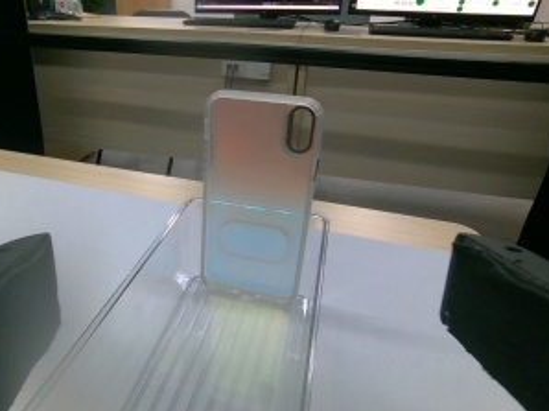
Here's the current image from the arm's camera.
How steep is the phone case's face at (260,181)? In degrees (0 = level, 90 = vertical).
86°
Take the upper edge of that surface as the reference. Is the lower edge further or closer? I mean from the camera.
further
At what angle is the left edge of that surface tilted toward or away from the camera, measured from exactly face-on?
away by 10°
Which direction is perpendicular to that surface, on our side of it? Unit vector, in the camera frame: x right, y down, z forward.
x=-0.13, y=0.41, z=-0.90
